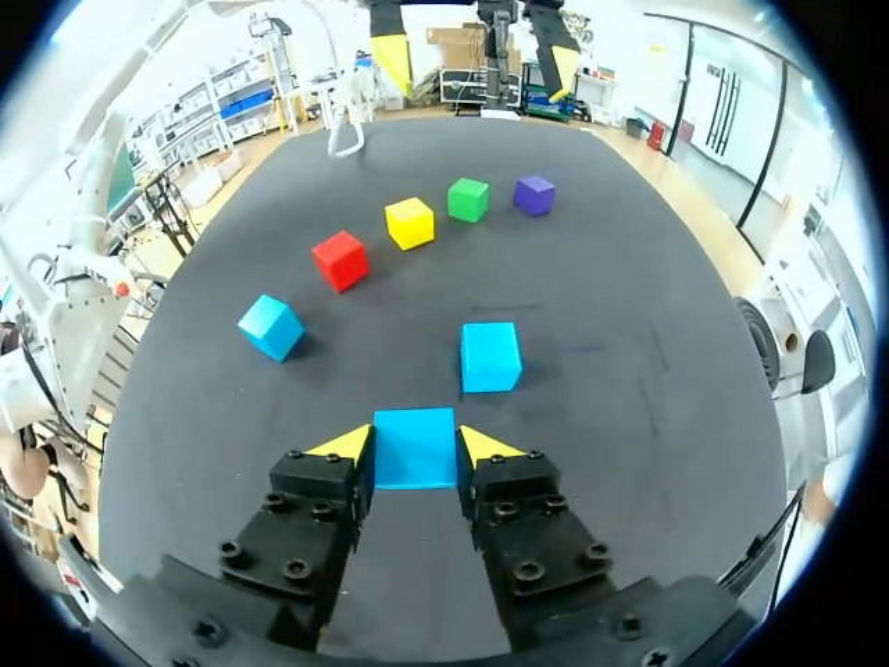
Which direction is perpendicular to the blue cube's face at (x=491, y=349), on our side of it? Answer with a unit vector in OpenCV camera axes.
[0.00, -0.50, -0.86]
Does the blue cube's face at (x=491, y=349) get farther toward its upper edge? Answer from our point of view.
Yes.
